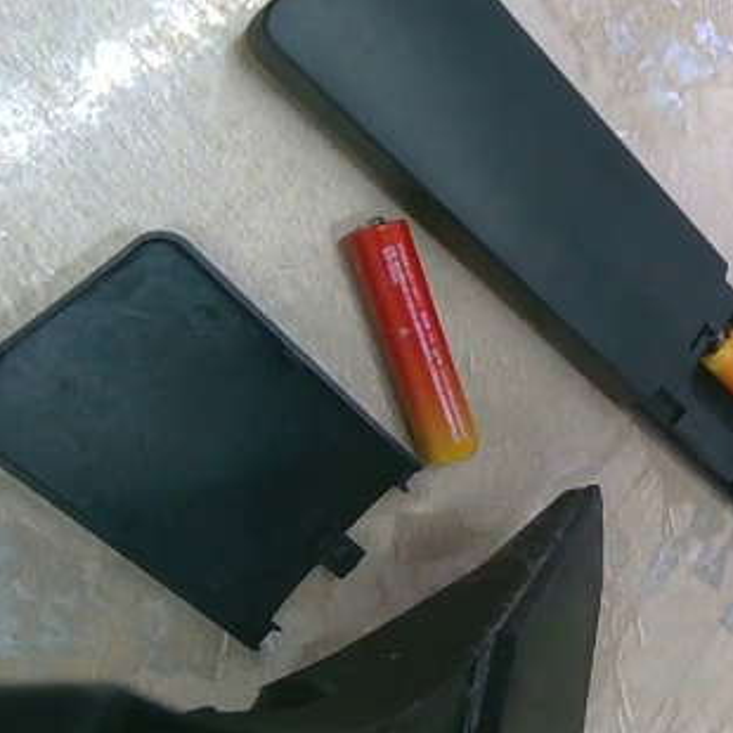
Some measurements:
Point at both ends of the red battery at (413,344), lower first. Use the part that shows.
(454,463) and (371,222)
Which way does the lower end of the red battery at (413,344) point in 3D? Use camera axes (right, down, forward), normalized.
(0.32, 0.94, 0.10)
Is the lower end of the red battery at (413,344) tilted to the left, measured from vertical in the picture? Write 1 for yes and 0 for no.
0
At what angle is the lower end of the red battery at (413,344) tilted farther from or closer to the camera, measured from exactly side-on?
6° farther
